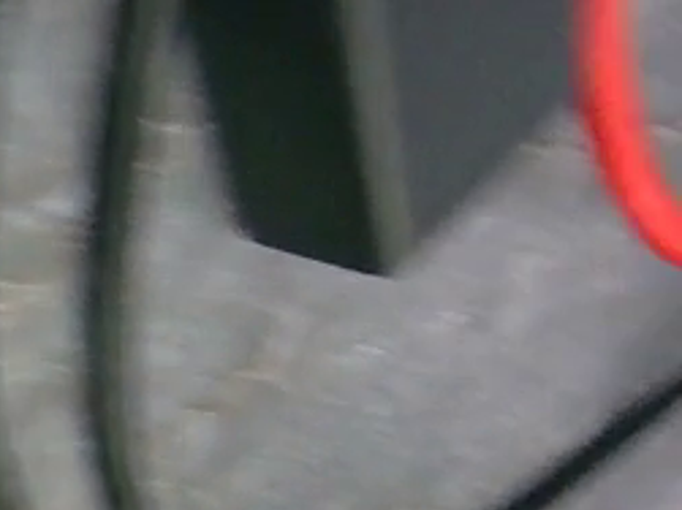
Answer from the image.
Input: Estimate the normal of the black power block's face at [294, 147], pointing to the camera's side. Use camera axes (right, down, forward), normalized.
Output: x=-0.62, y=0.64, z=-0.46
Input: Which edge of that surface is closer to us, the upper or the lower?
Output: the upper edge
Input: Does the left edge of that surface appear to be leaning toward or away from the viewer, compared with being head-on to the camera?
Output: away from the viewer
